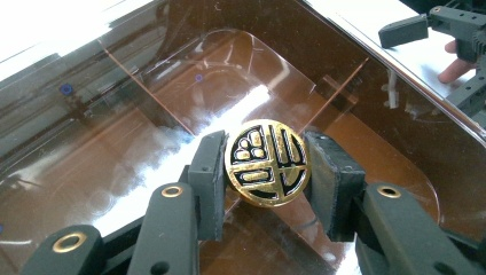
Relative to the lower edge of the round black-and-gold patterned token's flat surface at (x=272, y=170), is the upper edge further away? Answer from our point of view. yes
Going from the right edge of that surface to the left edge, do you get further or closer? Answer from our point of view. closer
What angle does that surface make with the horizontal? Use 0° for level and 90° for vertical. 4°
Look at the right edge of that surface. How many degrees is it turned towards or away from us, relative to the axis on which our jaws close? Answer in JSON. {"direction": "away", "degrees": 5}
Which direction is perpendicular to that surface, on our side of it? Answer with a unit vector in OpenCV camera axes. [0.08, -0.33, -0.94]
